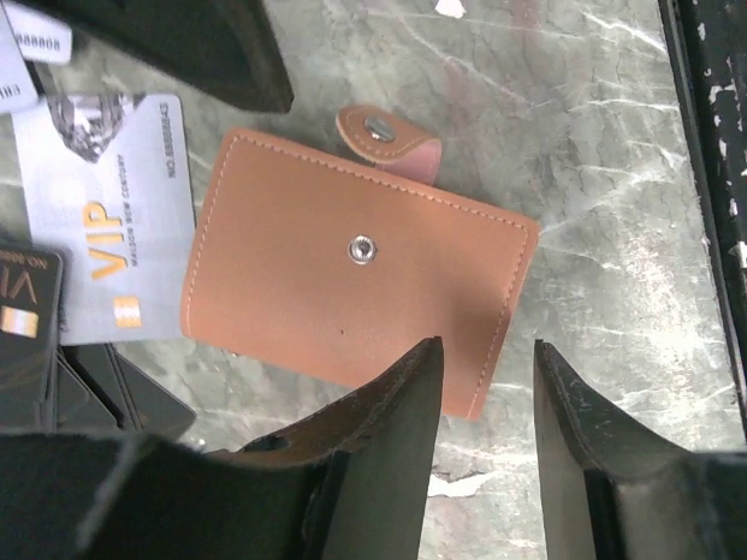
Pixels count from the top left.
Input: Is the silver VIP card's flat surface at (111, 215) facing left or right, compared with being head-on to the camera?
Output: Left.
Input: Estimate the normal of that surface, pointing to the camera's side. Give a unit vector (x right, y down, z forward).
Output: (-0.15, 0.09, -0.98)
